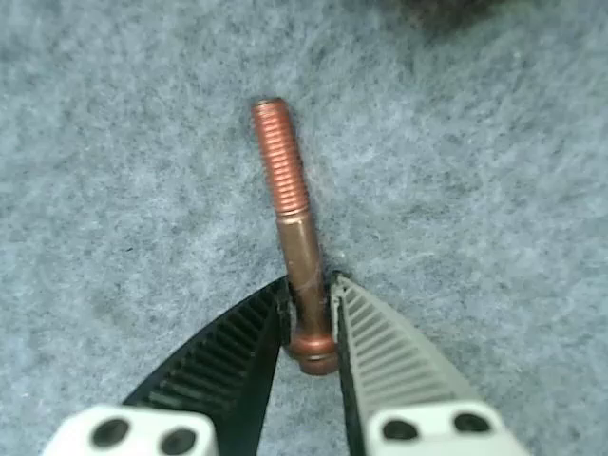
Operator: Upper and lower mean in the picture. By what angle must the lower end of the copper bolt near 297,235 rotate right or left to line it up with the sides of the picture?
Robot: turn it 11° left
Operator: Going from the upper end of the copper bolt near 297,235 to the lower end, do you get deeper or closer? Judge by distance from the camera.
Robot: deeper
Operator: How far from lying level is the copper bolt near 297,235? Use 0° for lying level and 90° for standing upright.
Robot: 3°
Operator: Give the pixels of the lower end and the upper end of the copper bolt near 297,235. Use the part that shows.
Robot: 323,374 and 271,98
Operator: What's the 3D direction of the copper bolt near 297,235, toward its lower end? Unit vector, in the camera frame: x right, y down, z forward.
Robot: [0.17, 0.93, 0.32]
